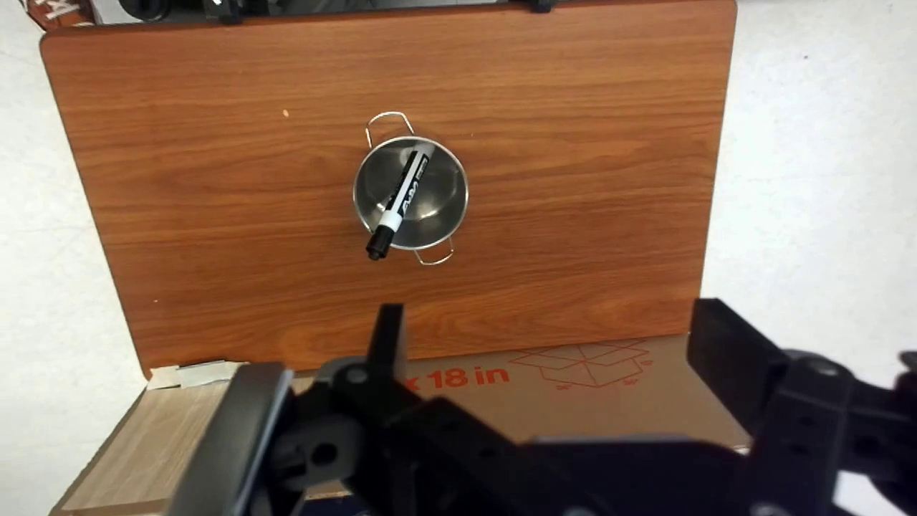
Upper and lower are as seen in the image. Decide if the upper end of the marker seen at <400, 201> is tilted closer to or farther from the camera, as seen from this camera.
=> Farther
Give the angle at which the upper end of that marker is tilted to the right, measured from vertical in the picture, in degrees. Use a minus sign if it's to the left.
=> 25
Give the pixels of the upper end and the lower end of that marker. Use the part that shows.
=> <428, 141> and <372, 260>
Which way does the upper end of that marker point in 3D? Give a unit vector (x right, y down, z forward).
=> x=0.32, y=-0.84, z=0.44
